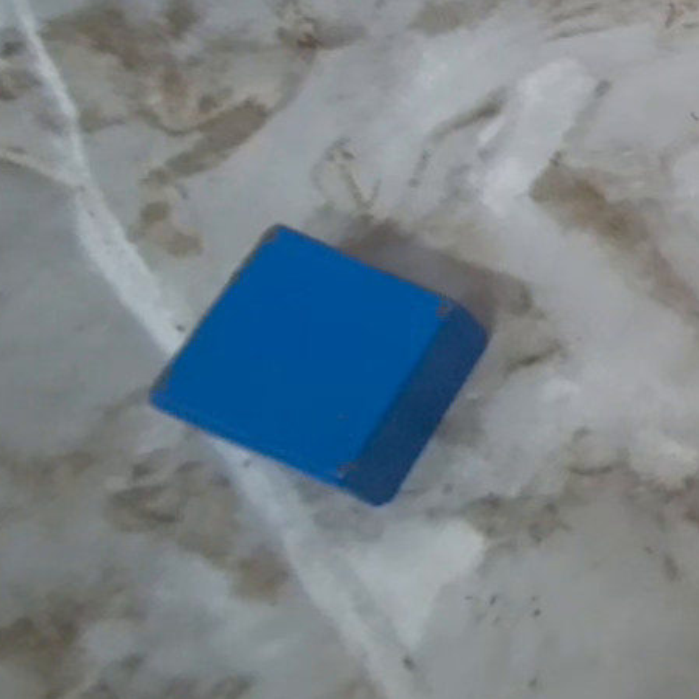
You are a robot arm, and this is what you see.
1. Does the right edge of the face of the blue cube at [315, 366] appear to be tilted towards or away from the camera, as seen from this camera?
Towards the camera.
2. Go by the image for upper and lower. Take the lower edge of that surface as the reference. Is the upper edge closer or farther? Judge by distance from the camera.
Farther.
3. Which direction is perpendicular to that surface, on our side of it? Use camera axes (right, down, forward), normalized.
[-0.39, -0.33, -0.86]
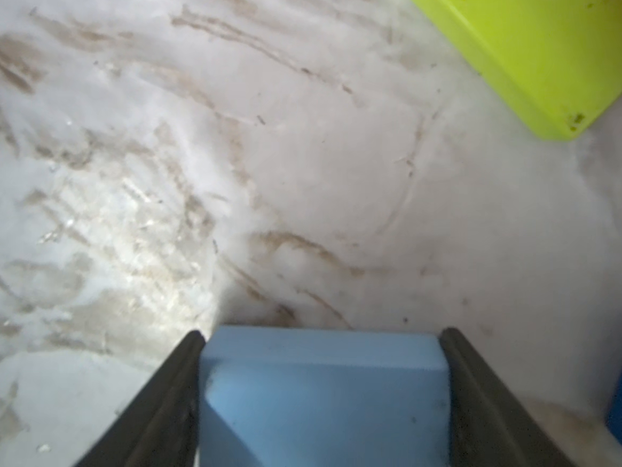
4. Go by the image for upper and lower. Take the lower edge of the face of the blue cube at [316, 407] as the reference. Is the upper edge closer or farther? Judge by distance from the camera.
Closer.
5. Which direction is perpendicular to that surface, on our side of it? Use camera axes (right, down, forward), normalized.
[-0.03, 0.20, -0.98]
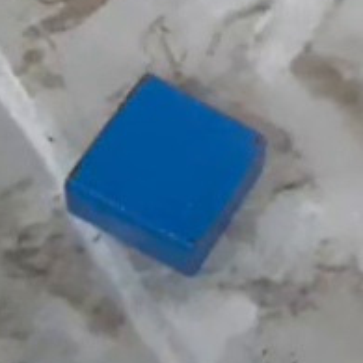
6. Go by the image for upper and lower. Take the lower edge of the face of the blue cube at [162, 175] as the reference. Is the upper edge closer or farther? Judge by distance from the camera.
Farther.
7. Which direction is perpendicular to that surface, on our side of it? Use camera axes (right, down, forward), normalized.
[-0.02, -0.40, -0.91]
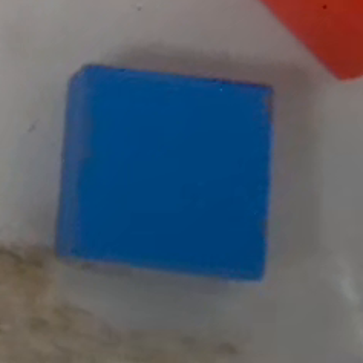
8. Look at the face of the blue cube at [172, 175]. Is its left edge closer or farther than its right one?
Closer.
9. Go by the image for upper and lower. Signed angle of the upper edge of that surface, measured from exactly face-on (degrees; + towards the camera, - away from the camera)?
-5
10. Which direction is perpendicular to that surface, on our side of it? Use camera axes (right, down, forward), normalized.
[0.28, -0.08, -0.96]
